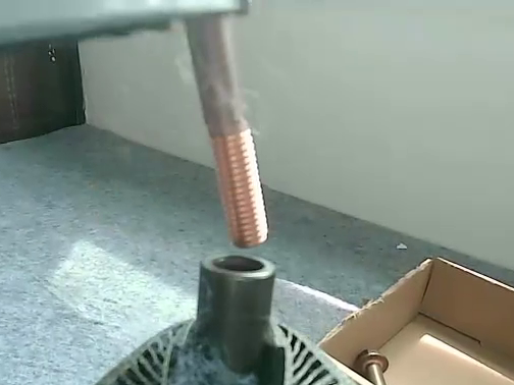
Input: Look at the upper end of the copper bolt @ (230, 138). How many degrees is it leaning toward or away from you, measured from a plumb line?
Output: 9° away
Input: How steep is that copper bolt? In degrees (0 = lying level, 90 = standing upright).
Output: 73°
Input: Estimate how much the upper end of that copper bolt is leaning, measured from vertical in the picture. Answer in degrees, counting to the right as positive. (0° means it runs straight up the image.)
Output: -12
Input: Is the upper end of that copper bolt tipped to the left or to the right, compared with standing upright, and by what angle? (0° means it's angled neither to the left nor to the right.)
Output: 15° left
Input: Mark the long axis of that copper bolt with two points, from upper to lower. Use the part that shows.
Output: (203, 16) and (253, 246)
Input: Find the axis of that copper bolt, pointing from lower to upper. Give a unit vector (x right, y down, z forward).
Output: (-0.20, -0.95, -0.25)
